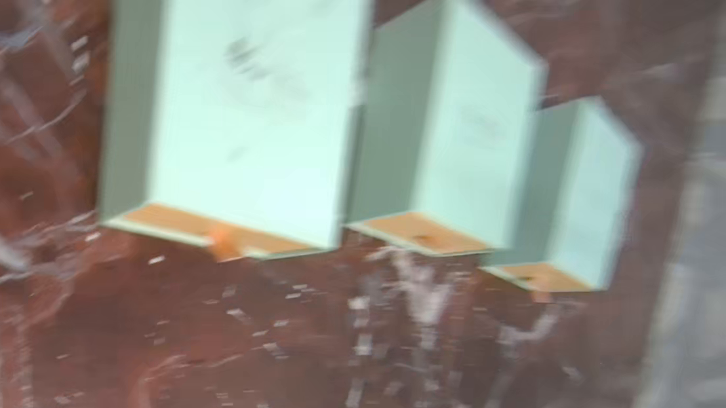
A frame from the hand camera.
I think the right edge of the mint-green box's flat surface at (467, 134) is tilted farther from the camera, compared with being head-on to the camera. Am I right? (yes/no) yes
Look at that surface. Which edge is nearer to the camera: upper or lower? lower
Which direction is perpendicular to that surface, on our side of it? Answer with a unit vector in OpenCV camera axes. [0.84, -0.11, -0.53]
